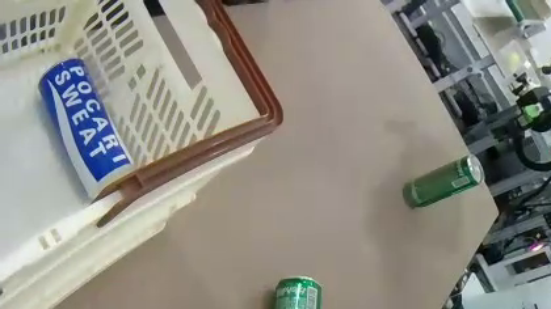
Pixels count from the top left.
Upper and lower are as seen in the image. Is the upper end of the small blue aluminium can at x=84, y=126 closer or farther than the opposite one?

Farther

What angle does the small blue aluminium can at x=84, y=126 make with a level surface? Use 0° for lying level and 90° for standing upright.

1°

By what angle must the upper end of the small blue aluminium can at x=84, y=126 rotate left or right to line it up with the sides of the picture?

Turn it right by 25°

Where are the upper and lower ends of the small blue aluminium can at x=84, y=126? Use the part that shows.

x=57, y=64 and x=114, y=187

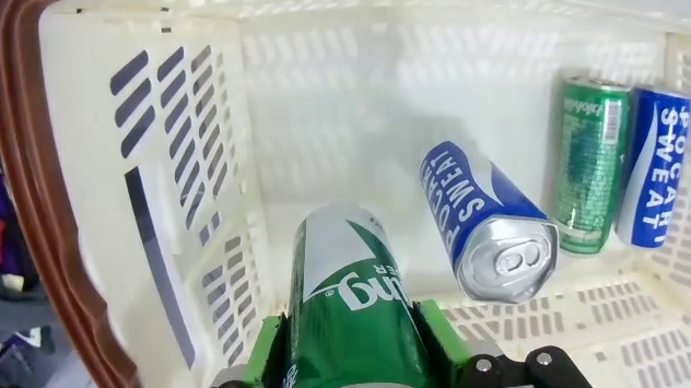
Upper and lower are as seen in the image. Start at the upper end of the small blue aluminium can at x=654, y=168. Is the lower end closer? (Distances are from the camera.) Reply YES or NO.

NO

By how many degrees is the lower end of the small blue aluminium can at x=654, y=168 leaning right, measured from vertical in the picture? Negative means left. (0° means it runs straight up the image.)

-10

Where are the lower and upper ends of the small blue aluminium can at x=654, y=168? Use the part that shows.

x=636, y=246 and x=663, y=88

